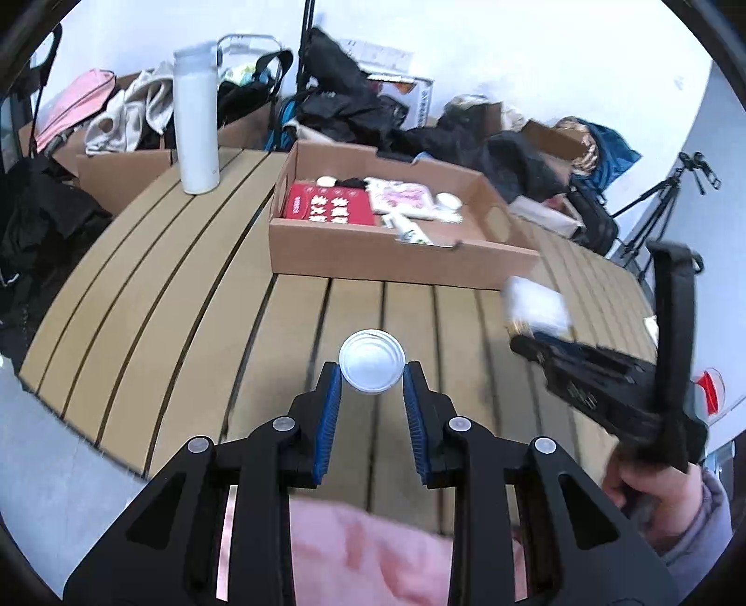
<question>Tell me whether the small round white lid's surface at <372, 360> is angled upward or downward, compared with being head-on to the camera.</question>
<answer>Upward.</answer>
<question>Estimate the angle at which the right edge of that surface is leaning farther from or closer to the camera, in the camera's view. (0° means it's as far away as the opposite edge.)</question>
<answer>4° farther from the camera.</answer>
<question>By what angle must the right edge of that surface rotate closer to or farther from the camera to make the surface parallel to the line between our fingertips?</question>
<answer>Turn it 3° closer to the camera.</answer>
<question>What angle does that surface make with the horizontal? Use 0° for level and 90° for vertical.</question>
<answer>20°.</answer>
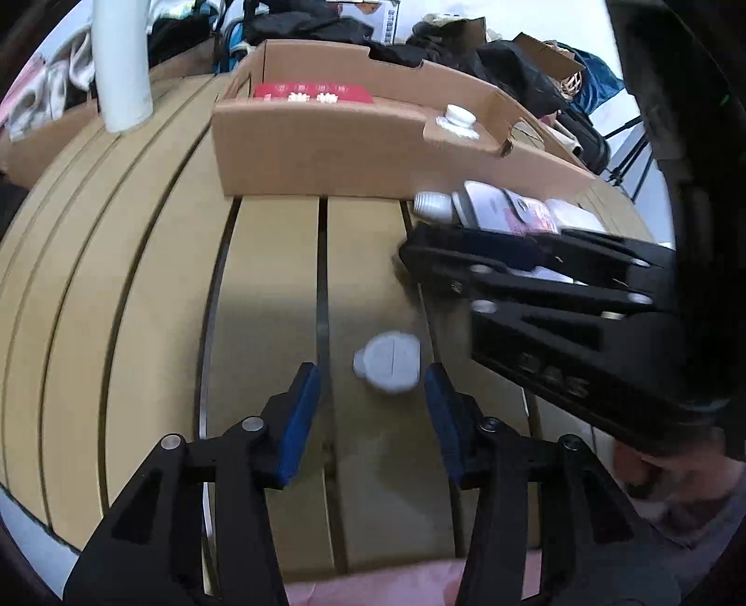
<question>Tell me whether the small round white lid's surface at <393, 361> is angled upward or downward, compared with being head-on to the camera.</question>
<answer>Upward.</answer>
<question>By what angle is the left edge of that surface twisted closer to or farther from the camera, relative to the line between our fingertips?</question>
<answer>8° closer to the camera.</answer>
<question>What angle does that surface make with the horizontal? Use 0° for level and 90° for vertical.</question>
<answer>5°.</answer>
